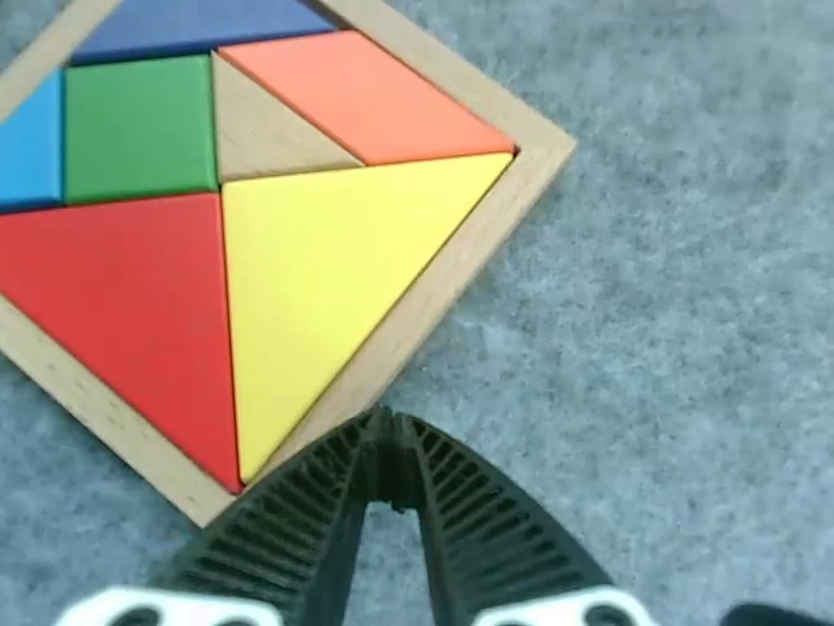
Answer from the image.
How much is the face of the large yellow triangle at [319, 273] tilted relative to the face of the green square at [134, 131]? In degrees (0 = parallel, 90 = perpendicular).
1 deg

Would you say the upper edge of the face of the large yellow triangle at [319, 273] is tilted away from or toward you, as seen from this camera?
away from me

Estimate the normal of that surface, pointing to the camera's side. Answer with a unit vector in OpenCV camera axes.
(-0.01, -0.17, -0.99)

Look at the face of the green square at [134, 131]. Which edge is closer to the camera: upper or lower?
the lower edge

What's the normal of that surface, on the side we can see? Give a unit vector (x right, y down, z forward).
(-0.03, -0.17, -0.98)

